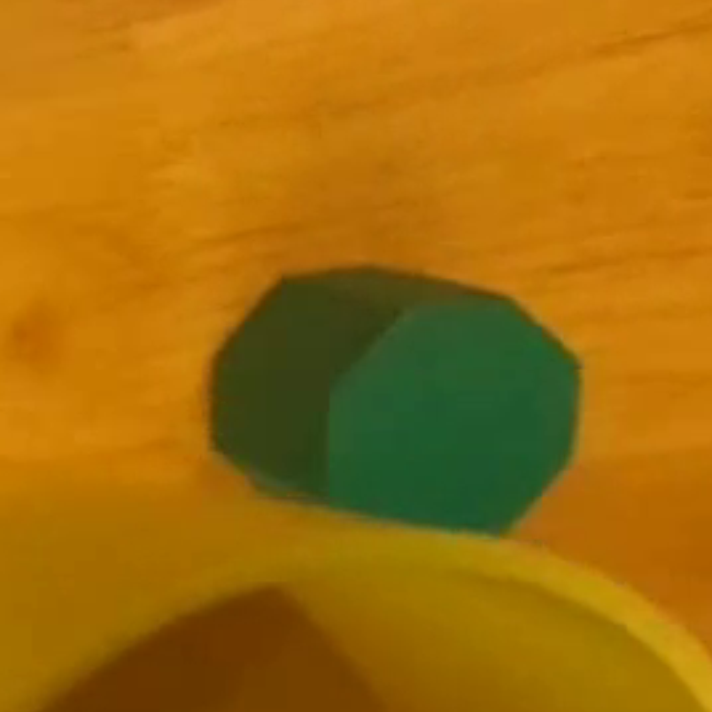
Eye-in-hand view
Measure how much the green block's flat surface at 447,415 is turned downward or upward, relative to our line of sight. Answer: Down by 16°
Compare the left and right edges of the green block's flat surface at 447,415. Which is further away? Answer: Right
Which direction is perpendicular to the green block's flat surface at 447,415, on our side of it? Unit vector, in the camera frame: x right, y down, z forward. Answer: [0.40, 0.22, -0.89]
